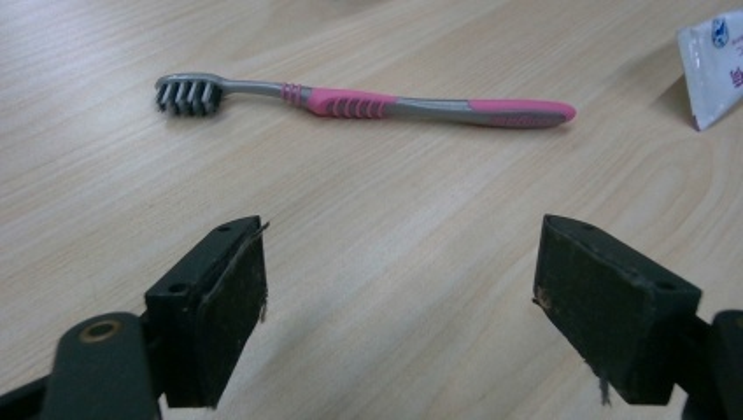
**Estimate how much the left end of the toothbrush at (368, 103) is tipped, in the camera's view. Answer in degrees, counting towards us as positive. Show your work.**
Ends: left (155, 85); right (573, 122)
Axis, right to left (right, down, forward): (-1.00, -0.09, 0.00)
Result: -3

